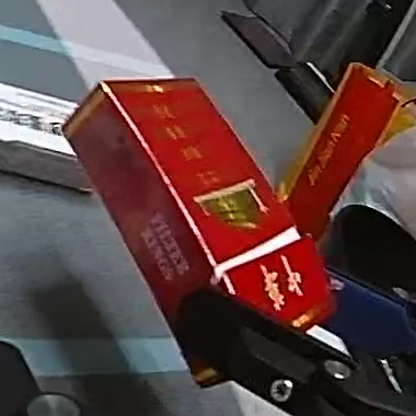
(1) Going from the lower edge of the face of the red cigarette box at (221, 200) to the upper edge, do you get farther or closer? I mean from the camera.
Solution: farther
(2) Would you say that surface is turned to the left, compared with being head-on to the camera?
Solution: no
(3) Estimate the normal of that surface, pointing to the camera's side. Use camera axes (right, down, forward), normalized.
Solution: (0.67, -0.54, -0.51)
